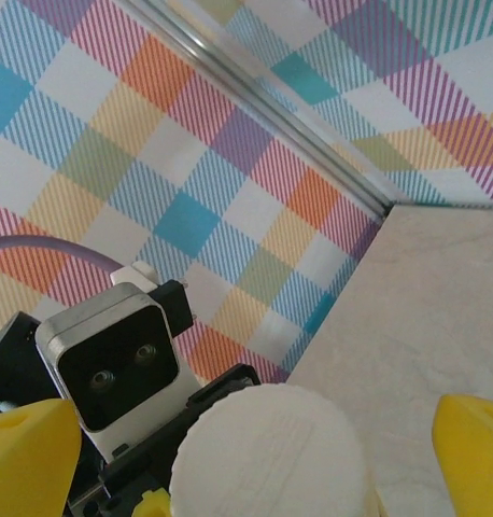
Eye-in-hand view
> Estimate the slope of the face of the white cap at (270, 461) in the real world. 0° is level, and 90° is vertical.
39 degrees.
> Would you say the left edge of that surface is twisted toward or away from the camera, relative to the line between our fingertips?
Away.
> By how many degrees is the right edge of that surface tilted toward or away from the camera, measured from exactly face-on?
10 degrees toward.
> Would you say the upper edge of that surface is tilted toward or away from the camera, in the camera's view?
Away.
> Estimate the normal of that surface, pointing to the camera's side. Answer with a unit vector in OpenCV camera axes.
x=-0.20, y=-0.77, z=-0.61
